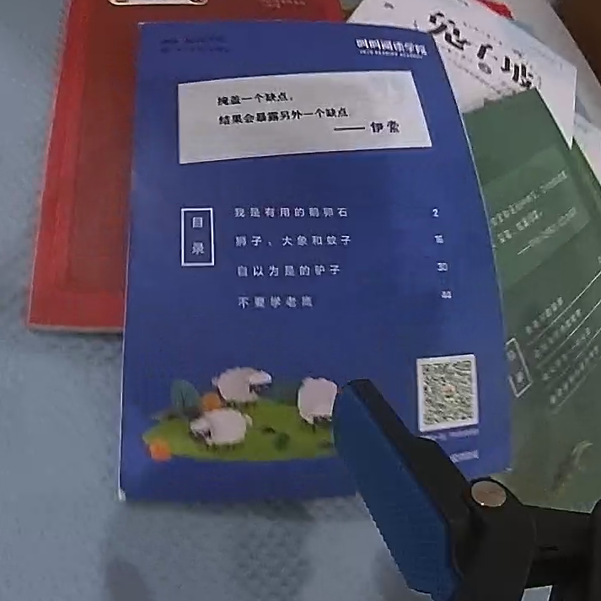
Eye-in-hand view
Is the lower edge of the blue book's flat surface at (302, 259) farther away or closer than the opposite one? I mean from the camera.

Closer

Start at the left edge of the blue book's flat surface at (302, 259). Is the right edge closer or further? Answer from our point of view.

Further

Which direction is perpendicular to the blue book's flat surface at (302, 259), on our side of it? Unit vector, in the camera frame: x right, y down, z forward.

x=0.21, y=-0.25, z=-0.95

